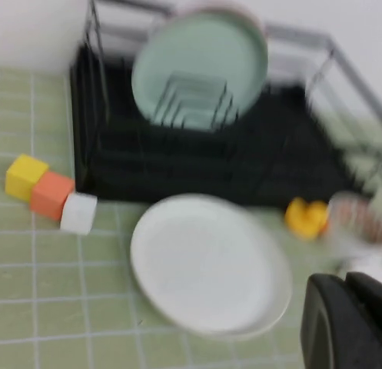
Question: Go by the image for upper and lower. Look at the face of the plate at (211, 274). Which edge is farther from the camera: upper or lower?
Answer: The upper edge.

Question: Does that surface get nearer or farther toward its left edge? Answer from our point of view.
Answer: Nearer.

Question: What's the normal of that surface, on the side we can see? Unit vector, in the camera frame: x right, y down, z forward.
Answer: x=0.30, y=-0.69, z=-0.66

